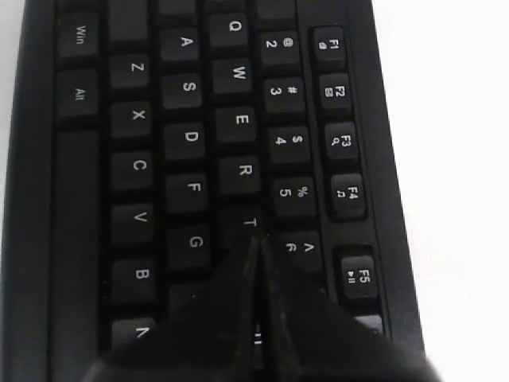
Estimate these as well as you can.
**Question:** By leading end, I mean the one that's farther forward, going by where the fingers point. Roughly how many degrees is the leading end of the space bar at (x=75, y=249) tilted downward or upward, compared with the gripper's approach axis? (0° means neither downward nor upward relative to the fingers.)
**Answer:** 59 deg upward

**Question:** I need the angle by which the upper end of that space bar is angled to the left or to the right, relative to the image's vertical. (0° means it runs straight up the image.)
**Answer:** 1 deg to the right

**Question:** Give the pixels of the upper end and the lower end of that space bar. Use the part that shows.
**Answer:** (x=76, y=130) and (x=73, y=381)

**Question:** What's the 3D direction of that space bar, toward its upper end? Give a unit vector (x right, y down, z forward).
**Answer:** (-0.07, -0.99, 0.15)

